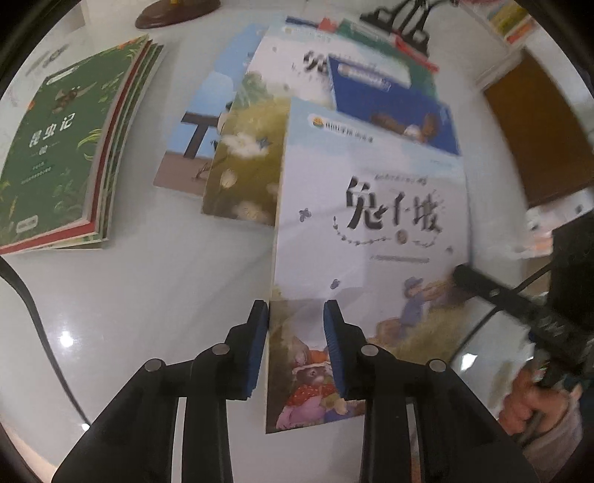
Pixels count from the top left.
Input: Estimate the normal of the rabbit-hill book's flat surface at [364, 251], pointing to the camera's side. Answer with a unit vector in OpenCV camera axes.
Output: (0.25, -0.05, -0.97)
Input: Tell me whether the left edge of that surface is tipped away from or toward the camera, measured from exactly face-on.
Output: toward the camera
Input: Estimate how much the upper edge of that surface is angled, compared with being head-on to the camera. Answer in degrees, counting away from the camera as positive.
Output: 1
